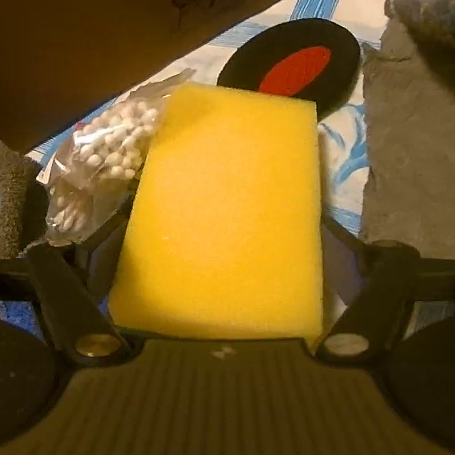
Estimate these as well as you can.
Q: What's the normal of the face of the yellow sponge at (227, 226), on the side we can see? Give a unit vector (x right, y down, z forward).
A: (0.09, -0.47, -0.88)
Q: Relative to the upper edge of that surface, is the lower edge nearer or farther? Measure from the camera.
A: nearer
